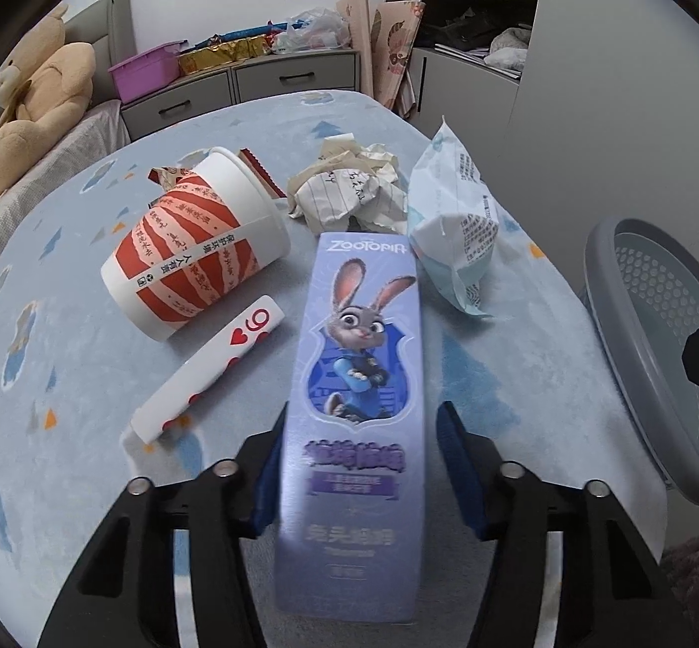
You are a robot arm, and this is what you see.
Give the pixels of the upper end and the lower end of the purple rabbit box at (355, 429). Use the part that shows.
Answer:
(369, 233) and (344, 621)
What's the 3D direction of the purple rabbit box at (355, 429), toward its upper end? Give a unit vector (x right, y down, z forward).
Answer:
[0.08, -0.85, 0.51]
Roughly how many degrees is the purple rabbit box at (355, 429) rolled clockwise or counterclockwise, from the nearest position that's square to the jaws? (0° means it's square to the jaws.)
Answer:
clockwise by 4°
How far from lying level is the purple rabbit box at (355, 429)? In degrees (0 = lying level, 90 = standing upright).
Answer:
2°
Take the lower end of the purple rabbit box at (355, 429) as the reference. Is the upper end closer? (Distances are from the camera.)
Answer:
no
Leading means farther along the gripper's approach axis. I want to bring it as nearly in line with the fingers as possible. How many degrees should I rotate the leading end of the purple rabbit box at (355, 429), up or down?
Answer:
turn it down by 46°
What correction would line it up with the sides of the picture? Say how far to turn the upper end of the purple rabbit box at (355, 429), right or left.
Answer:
turn it left by 4°
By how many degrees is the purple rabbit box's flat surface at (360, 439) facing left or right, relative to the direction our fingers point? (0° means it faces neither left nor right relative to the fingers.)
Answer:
0°
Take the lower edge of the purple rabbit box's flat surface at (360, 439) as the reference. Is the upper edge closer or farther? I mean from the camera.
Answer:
farther
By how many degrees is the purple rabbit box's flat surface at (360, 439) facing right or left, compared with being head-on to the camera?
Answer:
0°
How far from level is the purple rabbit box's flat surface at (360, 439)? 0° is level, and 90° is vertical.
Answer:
2°
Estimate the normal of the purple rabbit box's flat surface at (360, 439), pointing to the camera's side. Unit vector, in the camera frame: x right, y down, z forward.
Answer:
[-0.03, -0.52, -0.85]
